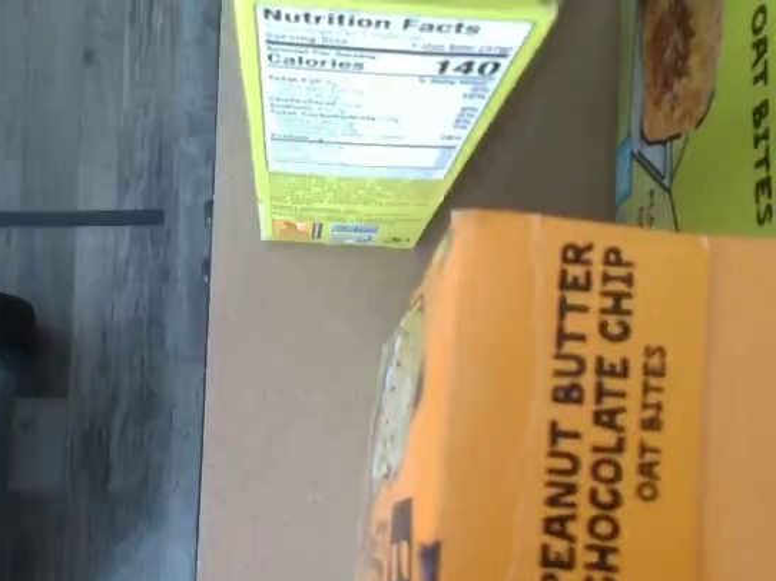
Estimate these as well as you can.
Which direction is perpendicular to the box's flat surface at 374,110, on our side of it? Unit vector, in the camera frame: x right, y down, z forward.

(-0.03, 0.98, -0.19)

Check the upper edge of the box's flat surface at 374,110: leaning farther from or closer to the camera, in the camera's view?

Closer to the camera

